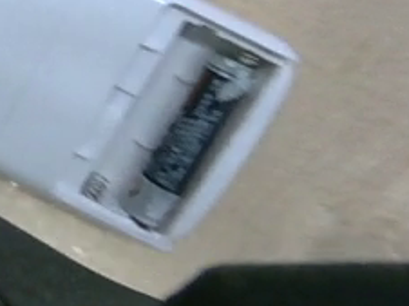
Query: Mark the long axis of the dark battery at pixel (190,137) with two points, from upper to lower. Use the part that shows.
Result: (245,50) and (136,222)
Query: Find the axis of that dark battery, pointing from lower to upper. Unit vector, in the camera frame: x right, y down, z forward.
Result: [0.51, -0.84, -0.20]
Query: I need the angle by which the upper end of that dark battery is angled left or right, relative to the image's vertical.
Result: right by 32°
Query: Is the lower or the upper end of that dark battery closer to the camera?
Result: the upper end
